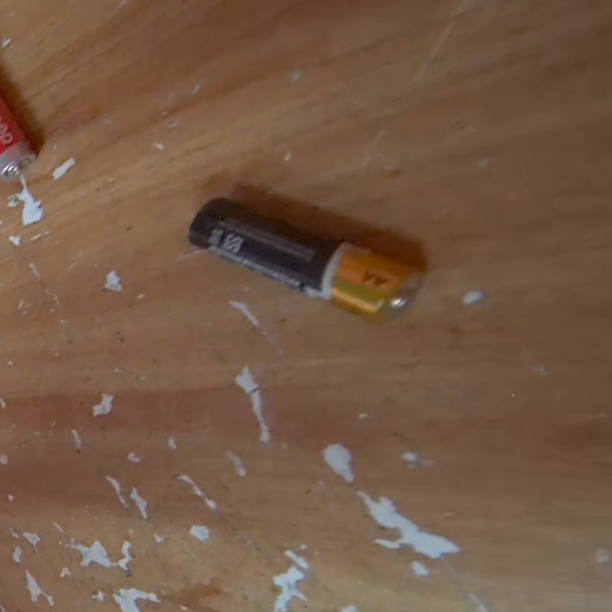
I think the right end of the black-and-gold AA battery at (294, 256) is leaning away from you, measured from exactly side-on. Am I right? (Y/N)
N
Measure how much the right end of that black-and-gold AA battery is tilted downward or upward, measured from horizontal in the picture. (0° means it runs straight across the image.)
22° downward
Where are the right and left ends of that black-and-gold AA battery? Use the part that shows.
(410, 302) and (194, 217)
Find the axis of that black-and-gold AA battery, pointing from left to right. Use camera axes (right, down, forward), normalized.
(0.81, 0.48, -0.34)
